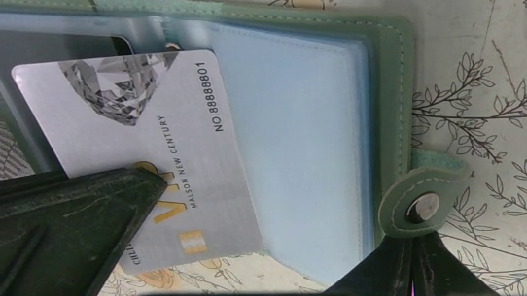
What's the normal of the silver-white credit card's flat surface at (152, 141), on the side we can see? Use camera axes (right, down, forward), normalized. [-0.04, 0.50, -0.87]
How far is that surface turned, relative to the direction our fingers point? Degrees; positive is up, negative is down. 16
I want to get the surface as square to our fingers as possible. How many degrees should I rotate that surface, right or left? turn it left by 15 degrees
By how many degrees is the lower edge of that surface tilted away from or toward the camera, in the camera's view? away from the camera by 30 degrees
